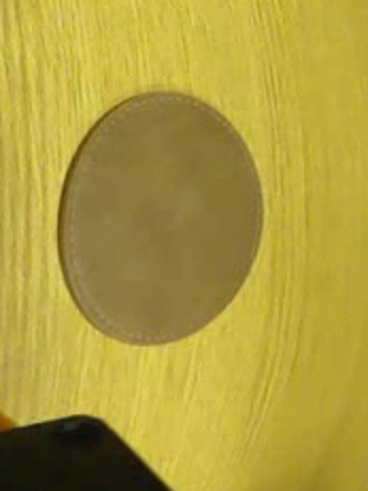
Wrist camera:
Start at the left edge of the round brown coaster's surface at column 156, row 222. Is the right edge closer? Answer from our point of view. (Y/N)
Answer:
N
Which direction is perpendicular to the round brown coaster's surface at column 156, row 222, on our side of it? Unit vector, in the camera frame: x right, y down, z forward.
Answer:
[0.68, 0.02, -0.73]
